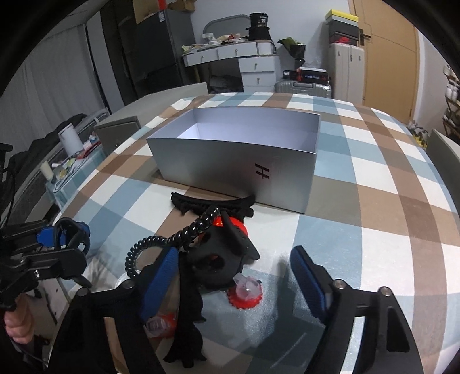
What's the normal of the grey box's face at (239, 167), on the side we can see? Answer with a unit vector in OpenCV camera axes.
x=-0.44, y=0.63, z=-0.64

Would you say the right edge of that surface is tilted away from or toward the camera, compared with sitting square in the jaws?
toward the camera

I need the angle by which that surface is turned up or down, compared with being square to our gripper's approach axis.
down by 34°

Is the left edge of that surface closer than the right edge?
no

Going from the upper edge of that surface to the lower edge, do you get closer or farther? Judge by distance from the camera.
farther

